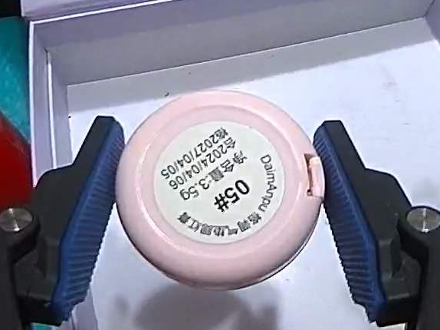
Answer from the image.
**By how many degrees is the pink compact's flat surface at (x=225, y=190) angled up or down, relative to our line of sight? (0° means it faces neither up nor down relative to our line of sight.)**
16° up

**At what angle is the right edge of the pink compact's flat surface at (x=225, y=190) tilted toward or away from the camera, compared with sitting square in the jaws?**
2° toward the camera

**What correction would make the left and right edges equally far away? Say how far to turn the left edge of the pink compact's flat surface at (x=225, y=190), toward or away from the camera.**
0°

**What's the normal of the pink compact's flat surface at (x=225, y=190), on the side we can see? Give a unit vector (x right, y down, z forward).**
x=-0.02, y=-0.32, z=-0.95

